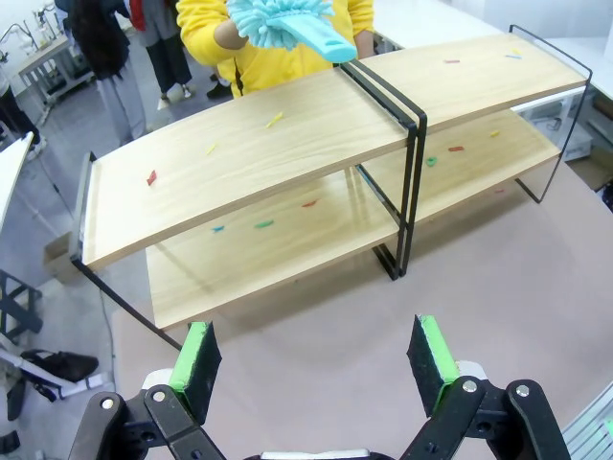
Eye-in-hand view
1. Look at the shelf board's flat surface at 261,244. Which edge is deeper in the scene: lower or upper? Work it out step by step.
Normal (right, down, forward): x=-0.14, y=-0.59, z=-0.80
Result: Upper.
